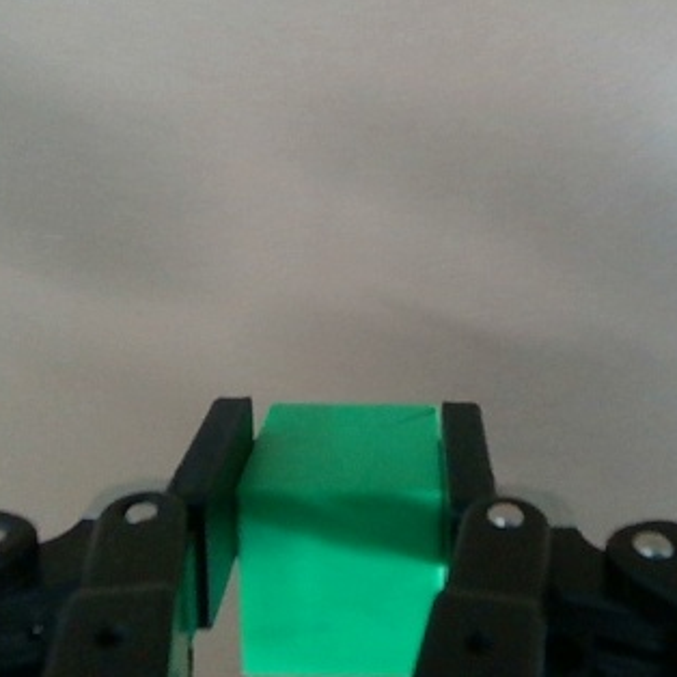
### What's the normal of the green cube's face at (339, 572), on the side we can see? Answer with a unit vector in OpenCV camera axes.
[-0.16, 0.37, -0.92]

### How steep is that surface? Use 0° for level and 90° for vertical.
8°

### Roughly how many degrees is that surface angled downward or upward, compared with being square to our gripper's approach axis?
downward by 5°

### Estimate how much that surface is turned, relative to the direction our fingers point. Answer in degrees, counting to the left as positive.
5

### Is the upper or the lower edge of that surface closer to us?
the upper edge

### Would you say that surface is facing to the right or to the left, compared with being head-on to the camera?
to the left

